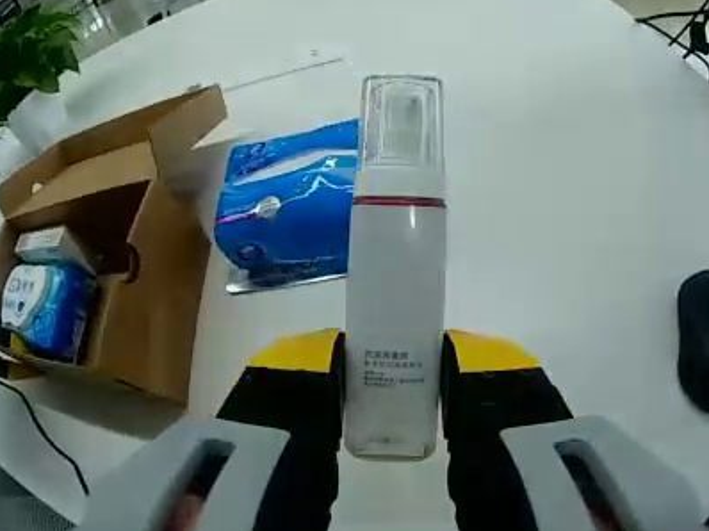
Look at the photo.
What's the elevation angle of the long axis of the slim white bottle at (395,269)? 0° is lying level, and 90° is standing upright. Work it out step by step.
Ends: upper (402,76); lower (386,458)
Axis, lower to upper (right, down, forward): [0.06, -1.00, 0.01]
Up: [-0.25, -0.48, -0.84]
Result: 27°
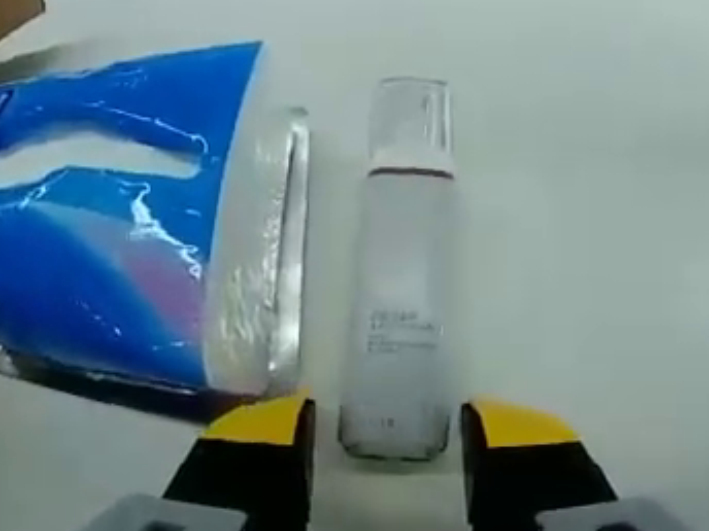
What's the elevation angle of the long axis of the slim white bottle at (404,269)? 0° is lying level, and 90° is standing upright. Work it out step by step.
Ends: lower (390,458); upper (414,80)
Axis, upper to lower (right, down, forward): [-0.10, 0.95, -0.29]
Up: [-0.07, -0.33, -0.94]
Result: 2°
